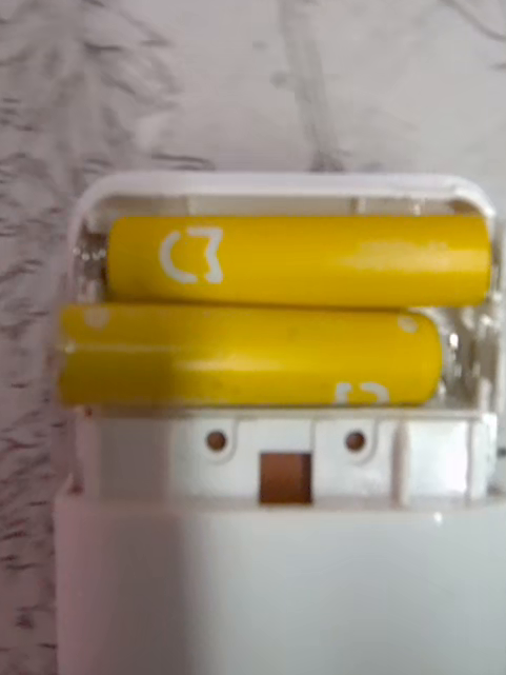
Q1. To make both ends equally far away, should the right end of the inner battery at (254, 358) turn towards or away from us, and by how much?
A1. turn it 2° towards us

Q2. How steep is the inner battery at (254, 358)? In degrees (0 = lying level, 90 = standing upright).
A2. 15°

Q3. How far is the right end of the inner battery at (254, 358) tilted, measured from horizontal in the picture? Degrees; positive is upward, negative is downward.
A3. 0

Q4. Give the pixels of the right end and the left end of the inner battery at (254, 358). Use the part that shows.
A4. (444, 358) and (59, 357)

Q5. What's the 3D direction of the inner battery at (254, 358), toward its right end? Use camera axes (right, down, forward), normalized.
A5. (1.00, 0.00, 0.03)

